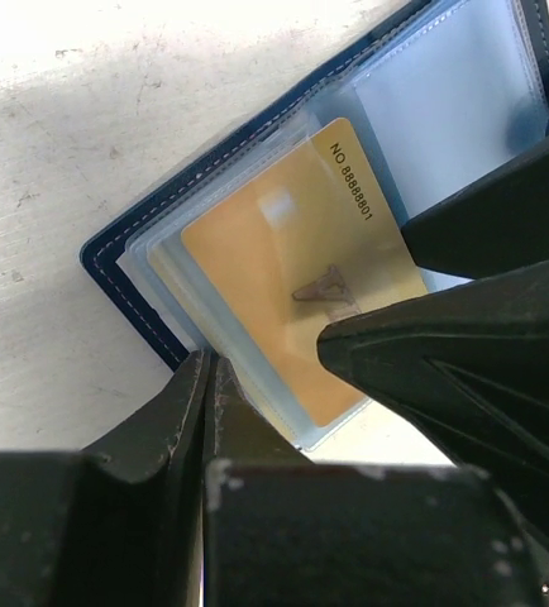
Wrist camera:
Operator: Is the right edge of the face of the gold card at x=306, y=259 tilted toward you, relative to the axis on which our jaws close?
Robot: no
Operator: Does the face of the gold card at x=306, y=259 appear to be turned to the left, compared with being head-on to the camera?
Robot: no
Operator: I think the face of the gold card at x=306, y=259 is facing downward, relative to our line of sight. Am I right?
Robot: yes
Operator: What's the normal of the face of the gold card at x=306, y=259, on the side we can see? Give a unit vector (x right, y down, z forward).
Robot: [0.39, 0.34, -0.86]
